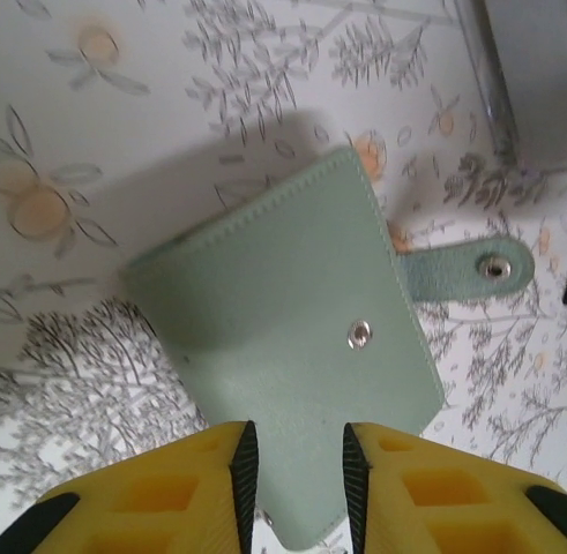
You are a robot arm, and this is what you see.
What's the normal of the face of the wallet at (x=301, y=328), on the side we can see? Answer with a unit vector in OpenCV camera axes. (0.55, 0.12, -0.83)
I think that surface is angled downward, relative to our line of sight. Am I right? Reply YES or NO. YES
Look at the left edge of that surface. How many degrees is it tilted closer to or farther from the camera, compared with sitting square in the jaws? 35° closer.
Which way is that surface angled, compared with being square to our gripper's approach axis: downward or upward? Up.
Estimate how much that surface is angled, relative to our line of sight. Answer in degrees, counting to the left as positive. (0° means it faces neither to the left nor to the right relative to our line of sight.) -36
